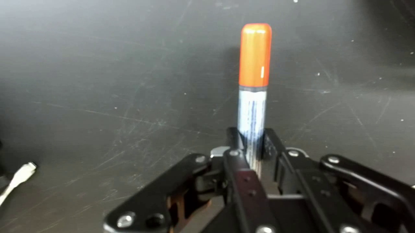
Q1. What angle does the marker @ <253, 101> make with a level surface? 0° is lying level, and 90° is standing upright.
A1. 6°.

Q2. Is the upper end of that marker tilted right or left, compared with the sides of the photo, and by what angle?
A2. 2° right.

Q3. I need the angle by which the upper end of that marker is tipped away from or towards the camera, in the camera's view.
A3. 14° towards.

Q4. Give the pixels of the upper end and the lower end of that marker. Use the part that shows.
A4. <256, 23> and <250, 175>

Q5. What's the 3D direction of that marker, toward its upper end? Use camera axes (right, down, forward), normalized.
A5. (-0.02, -0.96, -0.28)

